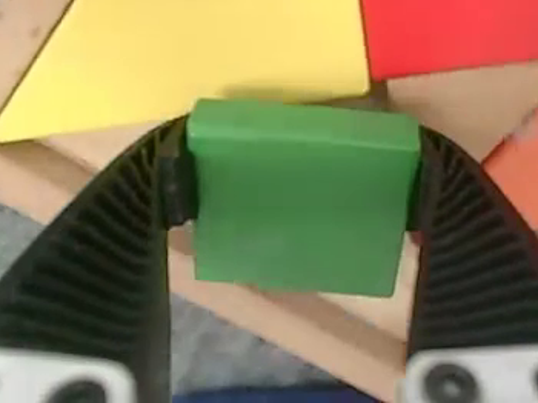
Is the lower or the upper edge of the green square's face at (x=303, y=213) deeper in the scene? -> Lower.
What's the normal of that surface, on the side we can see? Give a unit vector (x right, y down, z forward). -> x=-0.09, y=0.66, z=-0.74
